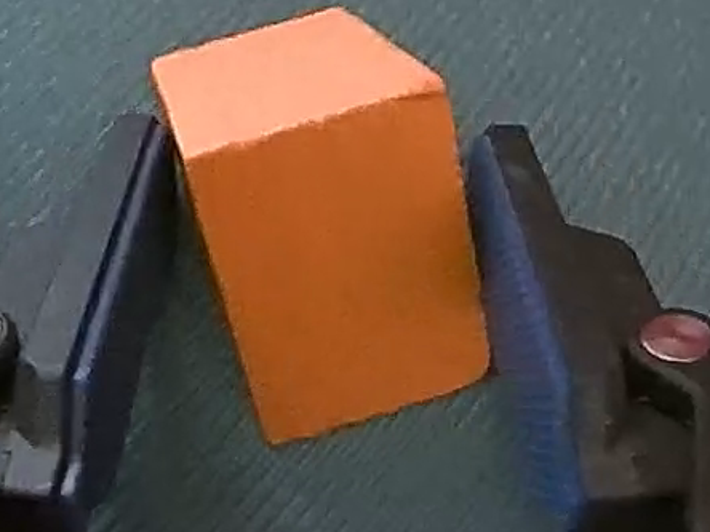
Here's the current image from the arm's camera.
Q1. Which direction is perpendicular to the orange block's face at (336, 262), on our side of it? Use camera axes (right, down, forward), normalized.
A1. [0.22, 0.41, -0.88]

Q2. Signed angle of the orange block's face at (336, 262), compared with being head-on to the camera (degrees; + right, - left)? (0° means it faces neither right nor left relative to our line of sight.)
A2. 13

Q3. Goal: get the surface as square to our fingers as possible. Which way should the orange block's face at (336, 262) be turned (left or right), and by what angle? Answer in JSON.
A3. {"turn": "left", "degrees": 11}

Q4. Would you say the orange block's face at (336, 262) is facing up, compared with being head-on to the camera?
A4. No.

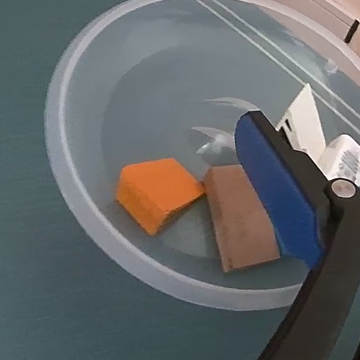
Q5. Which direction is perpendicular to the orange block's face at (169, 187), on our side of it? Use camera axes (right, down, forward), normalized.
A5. [0.64, -0.63, -0.44]

